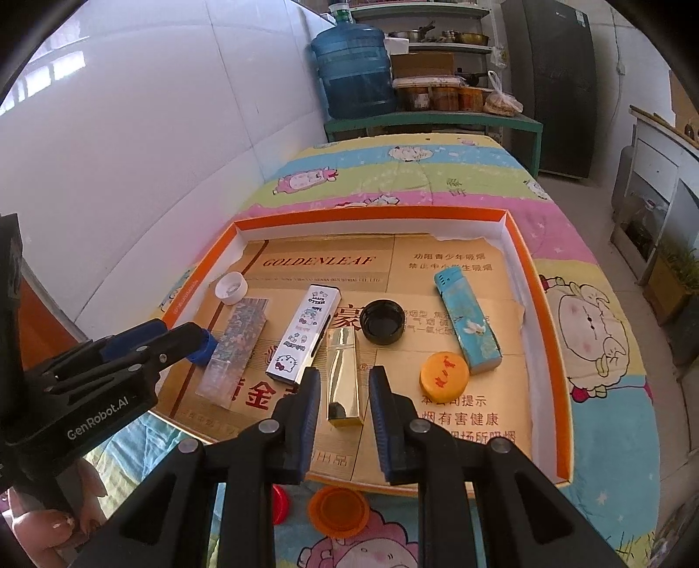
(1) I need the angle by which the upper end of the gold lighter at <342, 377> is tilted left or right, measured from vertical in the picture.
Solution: Left by 3°
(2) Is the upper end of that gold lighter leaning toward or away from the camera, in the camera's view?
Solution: Away
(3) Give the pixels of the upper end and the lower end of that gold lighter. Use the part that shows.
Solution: <339, 327> and <345, 427>
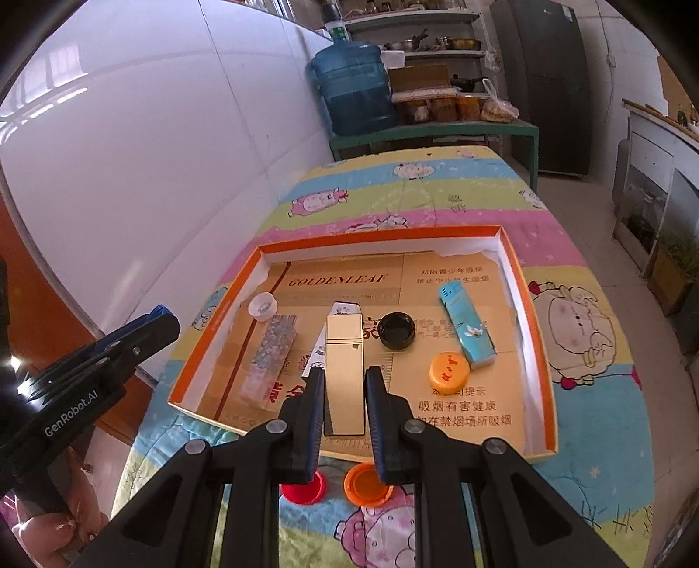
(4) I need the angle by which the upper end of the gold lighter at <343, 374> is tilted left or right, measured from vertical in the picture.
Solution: 0°
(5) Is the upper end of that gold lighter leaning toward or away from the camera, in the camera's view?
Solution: Away
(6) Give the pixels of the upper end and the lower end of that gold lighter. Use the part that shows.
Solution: <343, 313> and <344, 436>
